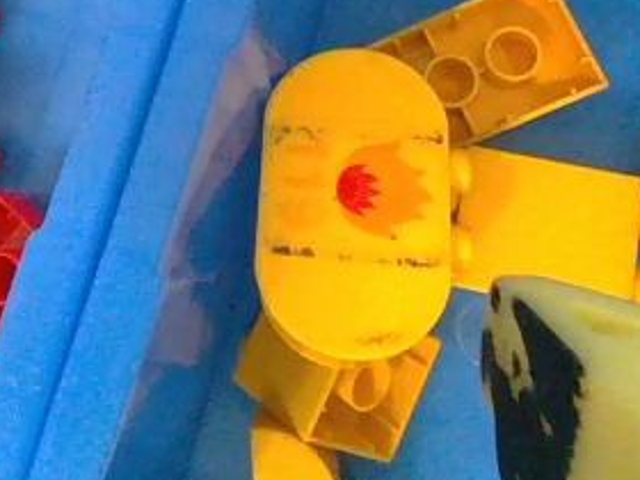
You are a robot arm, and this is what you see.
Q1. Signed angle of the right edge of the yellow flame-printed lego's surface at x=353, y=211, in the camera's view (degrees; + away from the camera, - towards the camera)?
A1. 5

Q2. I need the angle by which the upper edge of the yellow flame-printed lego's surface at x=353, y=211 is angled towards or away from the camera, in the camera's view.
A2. away from the camera by 8 degrees

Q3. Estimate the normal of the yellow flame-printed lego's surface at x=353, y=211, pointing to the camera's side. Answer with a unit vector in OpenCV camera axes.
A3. x=0.05, y=-0.10, z=-0.99

